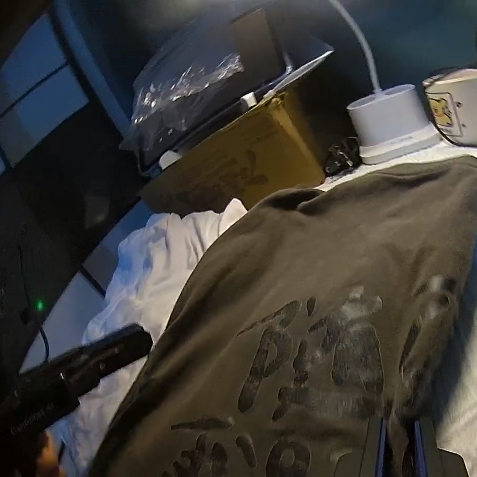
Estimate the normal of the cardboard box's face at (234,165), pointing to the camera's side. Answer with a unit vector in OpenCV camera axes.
x=-0.31, y=0.62, z=-0.72

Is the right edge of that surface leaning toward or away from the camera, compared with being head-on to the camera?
Toward.

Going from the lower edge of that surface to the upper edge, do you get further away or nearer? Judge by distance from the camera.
Nearer.

